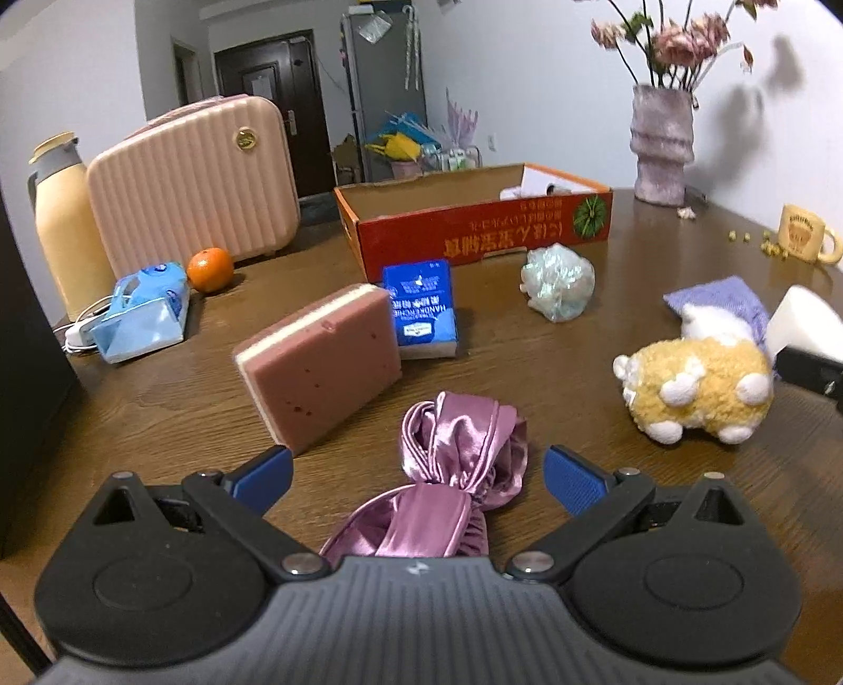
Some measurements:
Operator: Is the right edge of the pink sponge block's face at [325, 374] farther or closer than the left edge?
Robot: farther
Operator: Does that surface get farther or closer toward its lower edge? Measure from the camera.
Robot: farther
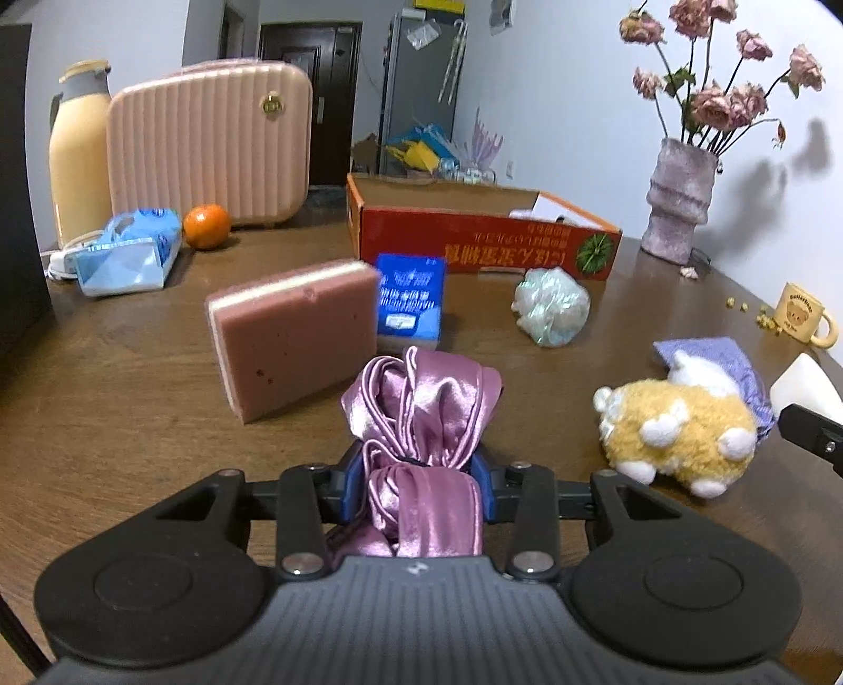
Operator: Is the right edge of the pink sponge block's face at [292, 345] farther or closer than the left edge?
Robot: farther
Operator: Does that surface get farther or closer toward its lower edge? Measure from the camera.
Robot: farther
